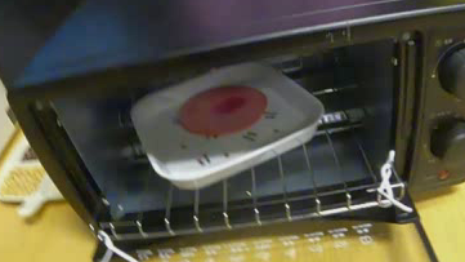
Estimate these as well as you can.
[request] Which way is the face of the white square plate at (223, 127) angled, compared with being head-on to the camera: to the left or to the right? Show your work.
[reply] Normal (right, down, forward): [-0.21, -0.73, -0.65]
Result: To the left.
